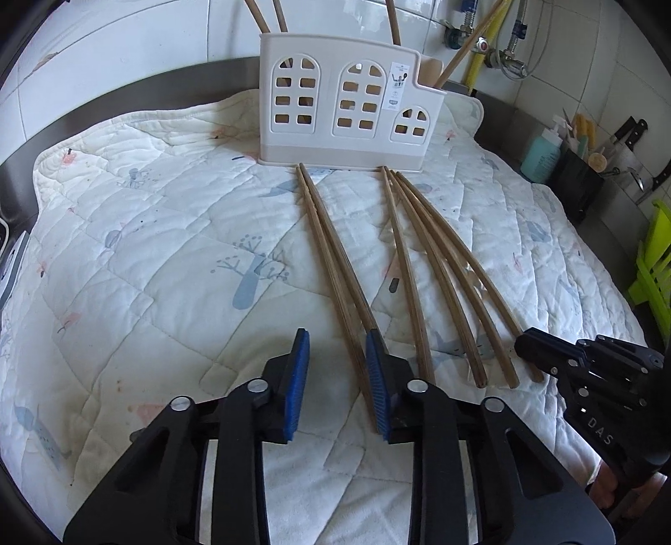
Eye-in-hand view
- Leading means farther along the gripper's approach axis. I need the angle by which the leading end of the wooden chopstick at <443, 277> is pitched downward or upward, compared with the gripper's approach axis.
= Up by 36 degrees
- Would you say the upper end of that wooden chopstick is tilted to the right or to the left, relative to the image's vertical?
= Left
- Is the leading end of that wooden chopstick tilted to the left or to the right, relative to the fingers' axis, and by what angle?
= Left by 9 degrees
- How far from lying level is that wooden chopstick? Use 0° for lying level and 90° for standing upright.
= 0 degrees
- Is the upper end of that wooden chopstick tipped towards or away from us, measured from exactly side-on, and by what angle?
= Away by 37 degrees
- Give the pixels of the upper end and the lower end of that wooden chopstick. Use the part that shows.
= <390, 173> and <483, 387>
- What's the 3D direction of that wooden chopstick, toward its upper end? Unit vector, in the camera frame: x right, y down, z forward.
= (-0.12, -0.78, 0.61)
